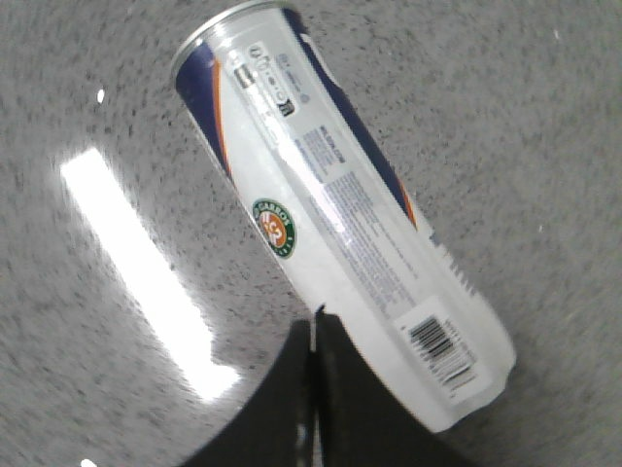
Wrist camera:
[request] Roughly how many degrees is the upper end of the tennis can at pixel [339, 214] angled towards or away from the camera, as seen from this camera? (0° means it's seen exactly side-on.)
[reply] away by 4°
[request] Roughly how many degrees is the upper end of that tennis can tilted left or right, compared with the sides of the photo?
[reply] left by 34°
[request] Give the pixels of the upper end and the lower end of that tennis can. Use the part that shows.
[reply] [208, 20] and [473, 412]
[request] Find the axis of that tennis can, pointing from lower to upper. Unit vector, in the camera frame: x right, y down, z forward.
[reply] x=-0.56, y=-0.83, z=0.06
